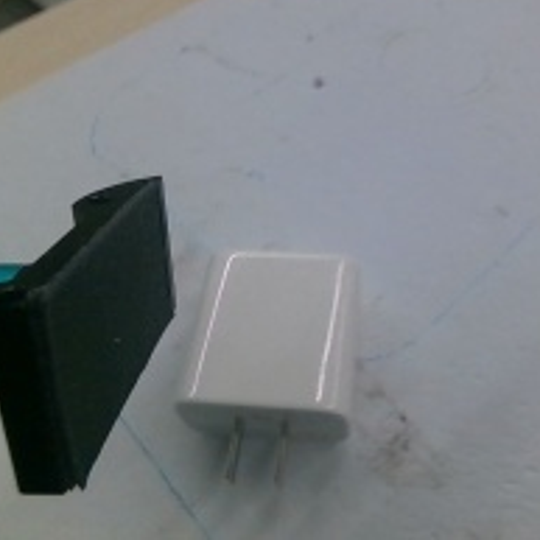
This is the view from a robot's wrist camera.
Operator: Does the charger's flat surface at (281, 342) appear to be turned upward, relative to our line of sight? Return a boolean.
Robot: true
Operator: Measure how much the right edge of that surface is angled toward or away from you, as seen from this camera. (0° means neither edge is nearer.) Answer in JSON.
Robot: {"direction": "toward", "degrees": 7}
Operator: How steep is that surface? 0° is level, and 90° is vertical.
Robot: 2 degrees
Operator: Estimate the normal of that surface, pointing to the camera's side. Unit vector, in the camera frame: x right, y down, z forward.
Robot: [-0.13, -0.55, -0.83]
